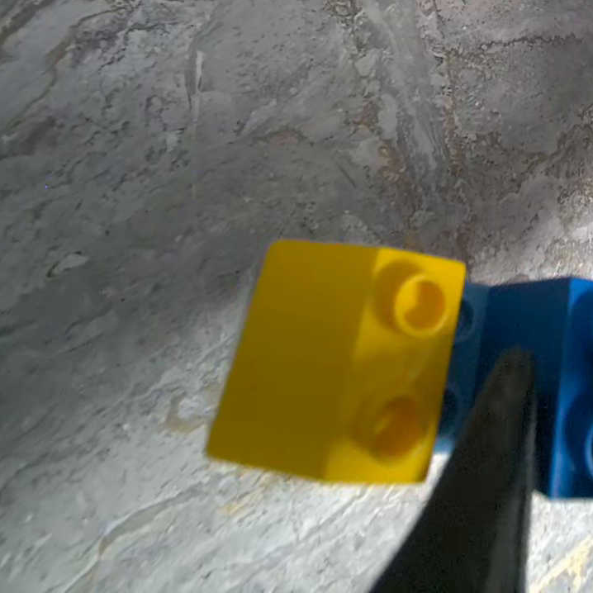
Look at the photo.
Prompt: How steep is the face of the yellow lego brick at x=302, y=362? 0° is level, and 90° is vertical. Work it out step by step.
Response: Normal (right, down, forward): (-0.67, -0.14, -0.73)
Up: (0.09, -0.03, -1.00)
Result: 48 degrees.

